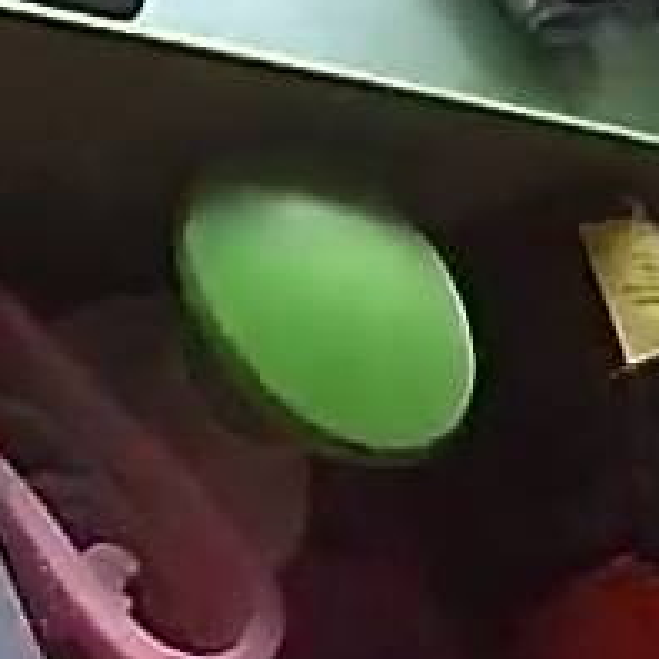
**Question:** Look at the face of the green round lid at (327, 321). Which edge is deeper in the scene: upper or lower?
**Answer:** Upper

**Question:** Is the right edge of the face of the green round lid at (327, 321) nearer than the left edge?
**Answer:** No

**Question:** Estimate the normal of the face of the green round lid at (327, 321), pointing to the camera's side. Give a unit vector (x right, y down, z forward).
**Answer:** x=0.60, y=-0.51, z=-0.62

